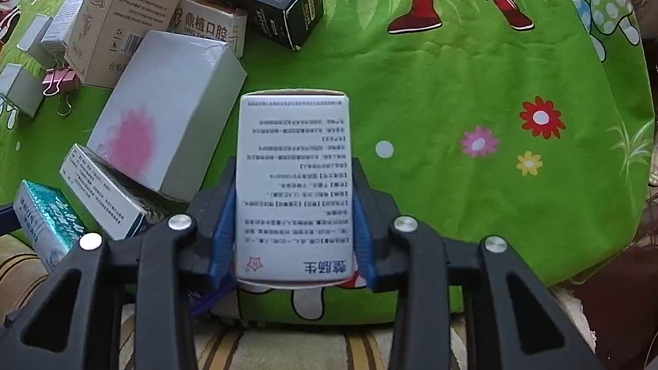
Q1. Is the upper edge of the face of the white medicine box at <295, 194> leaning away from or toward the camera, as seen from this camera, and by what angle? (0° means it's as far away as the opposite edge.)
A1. Away by 4 degrees

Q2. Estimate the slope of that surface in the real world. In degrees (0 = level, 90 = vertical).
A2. 8 degrees

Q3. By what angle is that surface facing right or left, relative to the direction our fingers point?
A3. Left by 5 degrees

